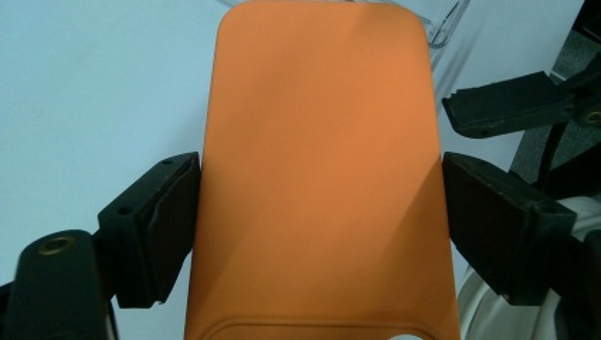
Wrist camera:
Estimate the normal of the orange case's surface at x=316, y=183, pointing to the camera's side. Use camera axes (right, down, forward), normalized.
(0.02, -0.28, -0.96)
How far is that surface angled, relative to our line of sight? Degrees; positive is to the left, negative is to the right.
-4
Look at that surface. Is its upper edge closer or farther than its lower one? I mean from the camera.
Farther.
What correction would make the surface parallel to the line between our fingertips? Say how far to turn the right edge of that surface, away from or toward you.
Turn it 1 deg toward me.
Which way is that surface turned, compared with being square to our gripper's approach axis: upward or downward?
Up.
